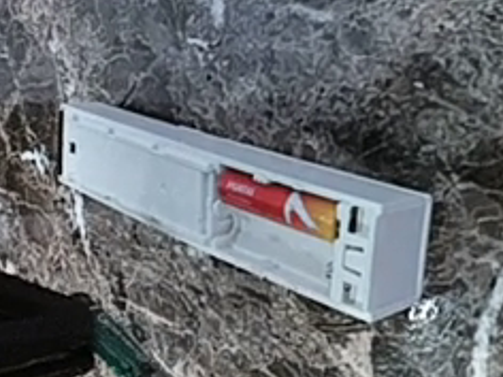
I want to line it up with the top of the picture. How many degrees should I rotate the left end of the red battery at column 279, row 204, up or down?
Turn it 18 deg down
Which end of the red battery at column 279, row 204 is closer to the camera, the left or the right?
The right end
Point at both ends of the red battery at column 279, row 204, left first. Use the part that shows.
column 218, row 183 and column 340, row 224
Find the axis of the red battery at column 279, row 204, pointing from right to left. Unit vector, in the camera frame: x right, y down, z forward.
(-0.66, -0.21, 0.72)
